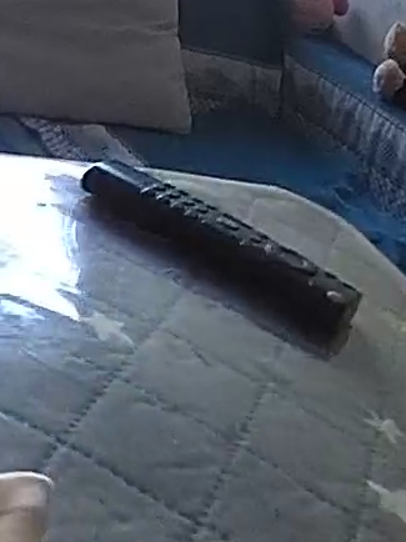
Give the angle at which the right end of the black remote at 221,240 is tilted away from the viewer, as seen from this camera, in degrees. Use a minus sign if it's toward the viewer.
-16
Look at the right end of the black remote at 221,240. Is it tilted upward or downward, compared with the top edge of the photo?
Down
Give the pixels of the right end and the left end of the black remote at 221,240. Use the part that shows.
350,321 and 87,166
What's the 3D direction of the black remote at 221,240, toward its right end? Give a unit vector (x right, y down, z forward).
x=0.84, y=0.47, z=-0.28
